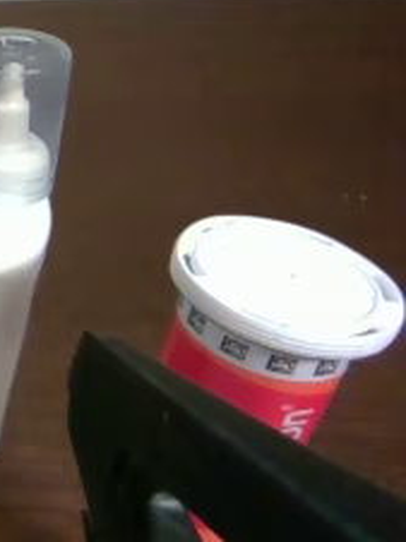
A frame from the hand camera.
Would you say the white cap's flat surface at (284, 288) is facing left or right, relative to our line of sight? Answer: right
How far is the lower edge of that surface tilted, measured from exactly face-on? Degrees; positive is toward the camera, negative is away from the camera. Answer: 51
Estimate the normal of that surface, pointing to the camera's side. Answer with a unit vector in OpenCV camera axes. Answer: (0.18, -0.76, -0.62)
